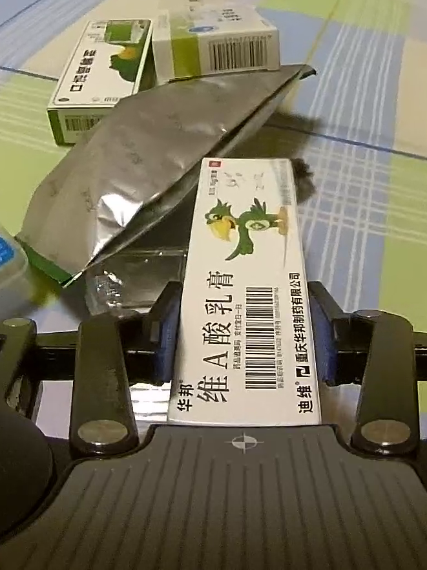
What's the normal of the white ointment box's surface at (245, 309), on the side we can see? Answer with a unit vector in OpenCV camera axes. [-0.05, -0.67, -0.74]
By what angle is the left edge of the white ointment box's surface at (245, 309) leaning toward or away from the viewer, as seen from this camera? 1° away
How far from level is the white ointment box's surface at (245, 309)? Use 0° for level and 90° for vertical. 10°
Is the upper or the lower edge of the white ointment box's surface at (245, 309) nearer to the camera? lower
